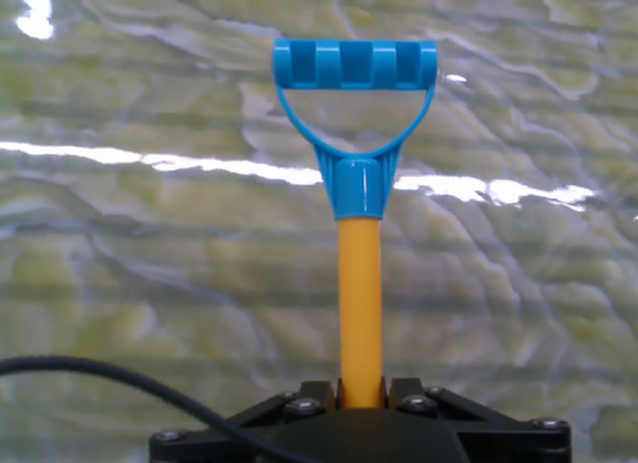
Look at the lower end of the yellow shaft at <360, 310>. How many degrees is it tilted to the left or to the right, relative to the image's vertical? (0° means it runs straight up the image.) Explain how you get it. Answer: Ends: lower <362, 407>; upper <359, 218>
Result: Right by 1 degree.
